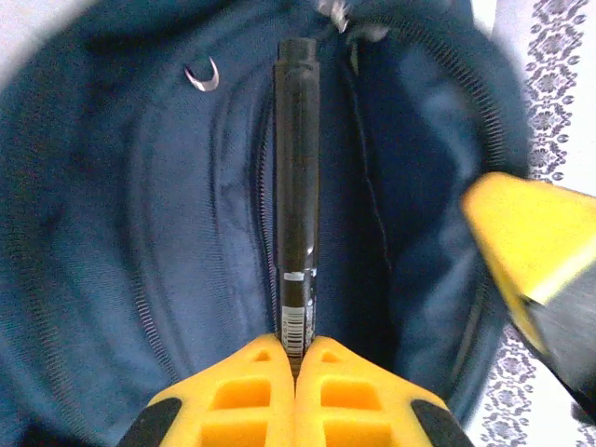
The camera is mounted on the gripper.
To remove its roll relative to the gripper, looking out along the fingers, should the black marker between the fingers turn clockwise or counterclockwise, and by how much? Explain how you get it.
Ends: upper (299, 37); lower (295, 376)
Axis, lower to upper (right, down, forward): x=0.01, y=-0.96, z=-0.28
Fingers: x=-0.01, y=-0.43, z=0.90
Result: 0 deg.
